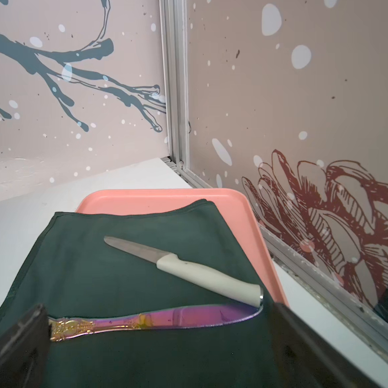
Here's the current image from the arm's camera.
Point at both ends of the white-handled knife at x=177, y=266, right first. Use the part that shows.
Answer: x=262, y=300 and x=104, y=236
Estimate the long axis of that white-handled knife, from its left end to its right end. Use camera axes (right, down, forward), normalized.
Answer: [0.91, 0.18, -0.38]
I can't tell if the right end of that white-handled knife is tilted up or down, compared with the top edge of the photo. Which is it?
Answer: down
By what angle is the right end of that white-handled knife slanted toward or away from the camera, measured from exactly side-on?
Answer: toward the camera by 25 degrees
